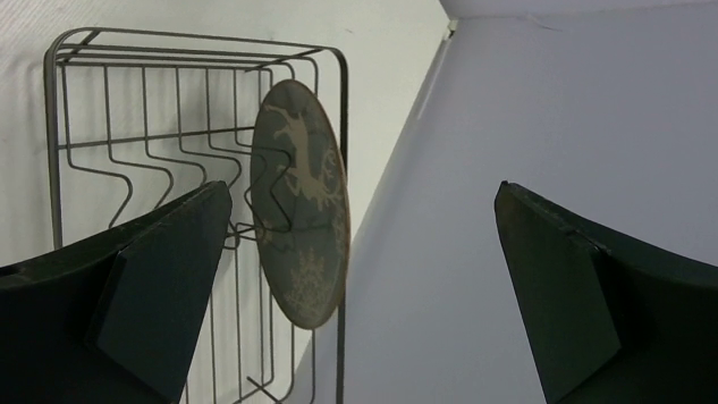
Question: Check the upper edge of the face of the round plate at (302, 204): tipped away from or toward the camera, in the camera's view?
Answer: toward

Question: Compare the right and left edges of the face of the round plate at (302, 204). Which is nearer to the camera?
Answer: right

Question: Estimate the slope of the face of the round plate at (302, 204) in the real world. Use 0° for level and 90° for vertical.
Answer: 75 degrees

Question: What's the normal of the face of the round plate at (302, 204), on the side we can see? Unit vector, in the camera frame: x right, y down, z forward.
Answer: (-0.81, 0.12, -0.58)

